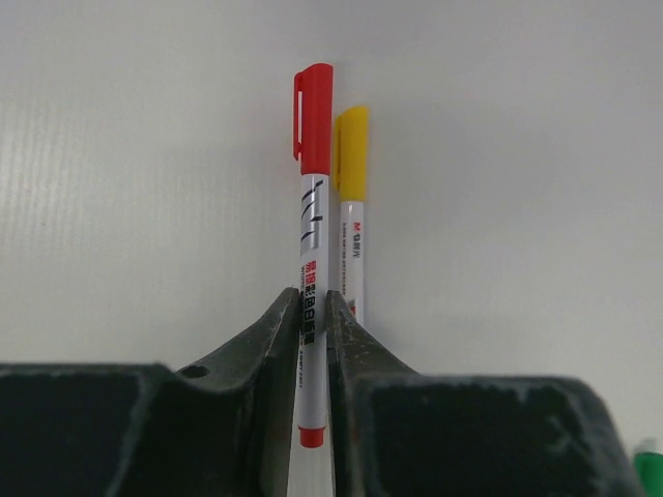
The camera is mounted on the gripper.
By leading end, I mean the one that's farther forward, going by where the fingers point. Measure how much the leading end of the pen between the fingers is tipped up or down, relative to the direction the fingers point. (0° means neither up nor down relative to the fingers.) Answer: 36° up
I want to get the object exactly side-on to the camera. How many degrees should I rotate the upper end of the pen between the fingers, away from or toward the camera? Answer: turn it 5° toward the camera
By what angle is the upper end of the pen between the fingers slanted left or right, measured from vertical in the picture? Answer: 0°
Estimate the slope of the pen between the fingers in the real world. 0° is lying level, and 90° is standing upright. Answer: 1°
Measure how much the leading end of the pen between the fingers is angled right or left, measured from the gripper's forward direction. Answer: 0°
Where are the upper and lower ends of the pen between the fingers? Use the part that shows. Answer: (315,63) and (312,446)
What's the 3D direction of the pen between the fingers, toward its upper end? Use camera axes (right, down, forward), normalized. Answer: x=0.00, y=-1.00, z=0.08
